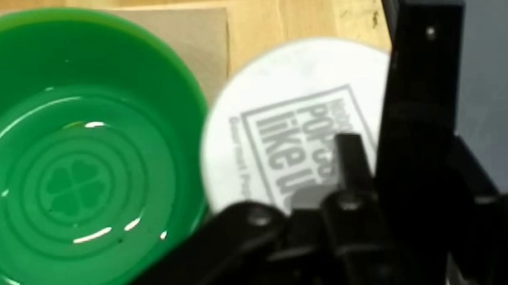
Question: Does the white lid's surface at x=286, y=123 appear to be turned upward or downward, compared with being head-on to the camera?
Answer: Upward

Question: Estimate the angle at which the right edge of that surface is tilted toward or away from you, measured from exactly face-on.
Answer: Away from me by 6°

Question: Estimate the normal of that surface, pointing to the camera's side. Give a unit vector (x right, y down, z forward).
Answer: [0.05, -0.30, -0.95]

